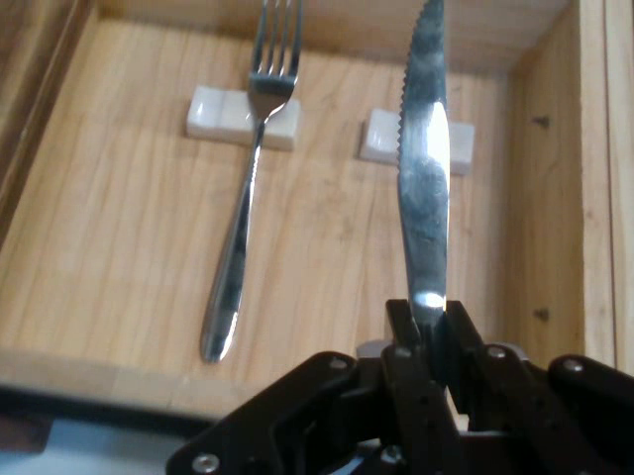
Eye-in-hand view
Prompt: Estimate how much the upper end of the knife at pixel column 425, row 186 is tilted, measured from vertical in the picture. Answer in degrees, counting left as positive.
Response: 1

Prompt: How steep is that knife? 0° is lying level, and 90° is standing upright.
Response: 24 degrees

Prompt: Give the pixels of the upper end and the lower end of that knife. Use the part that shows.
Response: column 423, row 0 and column 428, row 361

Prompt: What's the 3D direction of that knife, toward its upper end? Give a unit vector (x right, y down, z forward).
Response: x=-0.02, y=-1.00, z=-0.03

